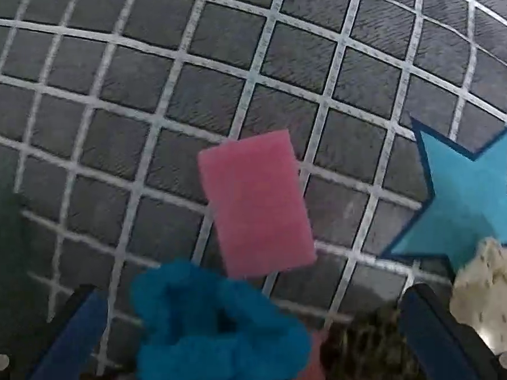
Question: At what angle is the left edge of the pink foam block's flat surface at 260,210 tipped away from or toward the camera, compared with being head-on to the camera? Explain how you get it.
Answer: Normal (right, down, forward): x=0.04, y=0.11, z=-0.99
Result: 3° toward the camera

